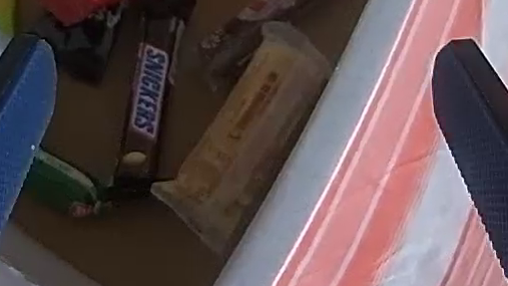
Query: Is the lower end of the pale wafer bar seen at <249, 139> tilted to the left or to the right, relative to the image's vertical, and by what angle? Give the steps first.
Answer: Ends: lower <187, 241>; upper <308, 34>
Result: 30 degrees left
